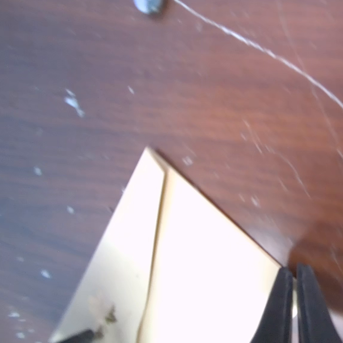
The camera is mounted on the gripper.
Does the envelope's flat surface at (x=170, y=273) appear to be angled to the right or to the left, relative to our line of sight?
to the left
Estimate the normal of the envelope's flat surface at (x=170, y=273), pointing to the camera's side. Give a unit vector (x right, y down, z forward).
(-0.64, 0.04, -0.77)
